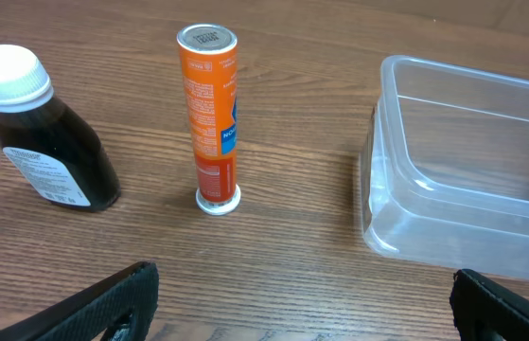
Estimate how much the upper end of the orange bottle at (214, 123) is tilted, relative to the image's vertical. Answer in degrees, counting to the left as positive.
4
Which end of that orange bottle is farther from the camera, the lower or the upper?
the lower end
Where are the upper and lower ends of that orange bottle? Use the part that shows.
(206, 23) and (221, 214)
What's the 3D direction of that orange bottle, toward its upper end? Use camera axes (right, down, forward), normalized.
x=0.07, y=-0.61, z=-0.79
